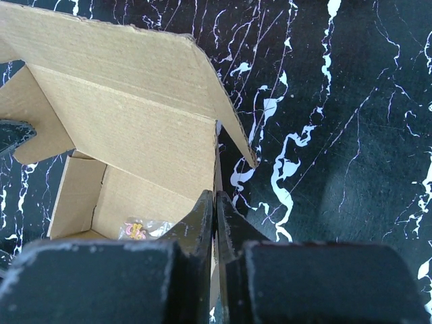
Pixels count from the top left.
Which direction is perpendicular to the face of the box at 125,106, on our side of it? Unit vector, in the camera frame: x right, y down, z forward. [-0.46, 0.69, -0.57]
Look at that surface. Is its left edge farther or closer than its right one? Farther
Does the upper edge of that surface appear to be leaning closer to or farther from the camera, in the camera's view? Closer
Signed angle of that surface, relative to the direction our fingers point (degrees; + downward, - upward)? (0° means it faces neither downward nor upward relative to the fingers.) 1
